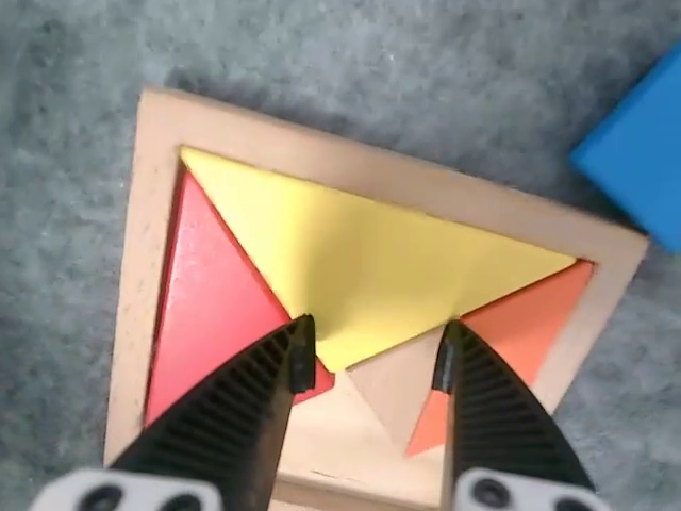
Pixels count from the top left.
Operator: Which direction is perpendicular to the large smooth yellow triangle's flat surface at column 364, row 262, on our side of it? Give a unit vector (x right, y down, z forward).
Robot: (-0.06, 0.44, -0.90)
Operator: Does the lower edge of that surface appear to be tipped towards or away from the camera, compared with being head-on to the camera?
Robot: Away.
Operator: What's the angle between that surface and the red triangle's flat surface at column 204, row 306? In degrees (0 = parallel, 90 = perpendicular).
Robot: 2°.
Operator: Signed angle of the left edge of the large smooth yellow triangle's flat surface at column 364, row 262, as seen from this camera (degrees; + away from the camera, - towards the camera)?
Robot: 1
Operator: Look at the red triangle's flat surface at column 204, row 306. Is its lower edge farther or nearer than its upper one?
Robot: Farther.
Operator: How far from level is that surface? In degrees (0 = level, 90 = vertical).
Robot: 2°.
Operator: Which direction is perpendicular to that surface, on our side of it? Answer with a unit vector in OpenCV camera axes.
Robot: (-0.05, 0.42, -0.91)
